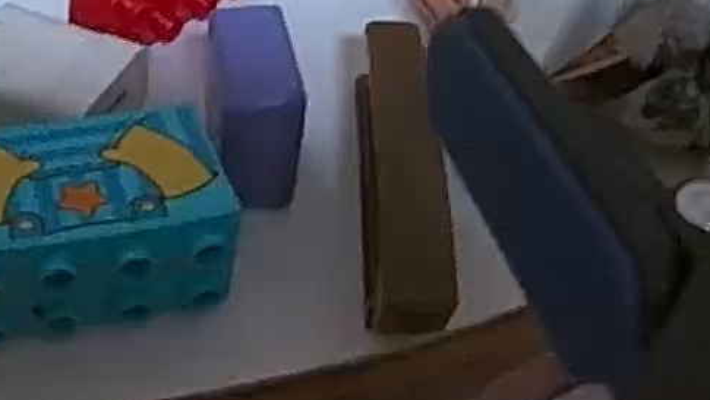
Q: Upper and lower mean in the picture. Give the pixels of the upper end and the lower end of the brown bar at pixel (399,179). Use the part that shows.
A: (383,19) and (408,338)
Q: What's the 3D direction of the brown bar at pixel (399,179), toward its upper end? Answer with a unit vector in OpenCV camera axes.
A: x=-0.05, y=-0.80, z=0.59
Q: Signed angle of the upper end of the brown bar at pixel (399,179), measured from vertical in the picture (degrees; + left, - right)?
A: 4
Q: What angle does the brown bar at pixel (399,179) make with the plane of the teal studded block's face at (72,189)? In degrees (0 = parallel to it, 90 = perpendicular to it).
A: 7 degrees.
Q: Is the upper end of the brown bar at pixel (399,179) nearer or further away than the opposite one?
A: Further away.
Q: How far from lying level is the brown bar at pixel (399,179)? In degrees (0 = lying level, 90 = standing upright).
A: 5 degrees.
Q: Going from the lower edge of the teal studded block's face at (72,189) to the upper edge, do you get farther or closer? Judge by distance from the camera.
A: Farther.
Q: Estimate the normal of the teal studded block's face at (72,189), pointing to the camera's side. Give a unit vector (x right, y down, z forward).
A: x=0.15, y=-0.68, z=-0.72
